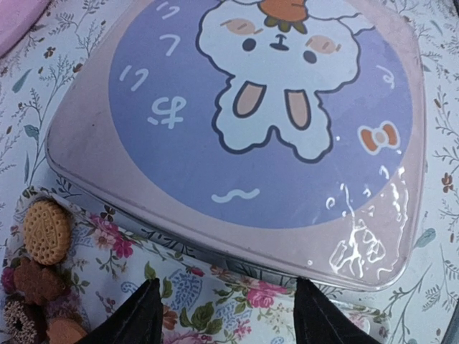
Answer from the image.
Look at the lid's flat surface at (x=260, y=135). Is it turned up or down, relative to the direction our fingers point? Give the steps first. Normal (right, down, forward): x=0.03, y=-0.22, z=-0.98
Fingers: x=0.00, y=-0.44, z=0.90
Result: up
